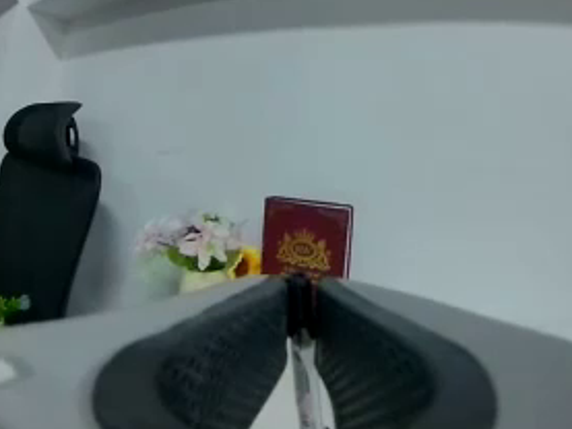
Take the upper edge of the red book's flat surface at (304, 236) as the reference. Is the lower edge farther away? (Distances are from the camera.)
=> yes
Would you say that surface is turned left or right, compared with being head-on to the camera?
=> left
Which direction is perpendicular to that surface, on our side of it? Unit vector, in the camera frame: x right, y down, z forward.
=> (-0.44, 0.14, -0.89)
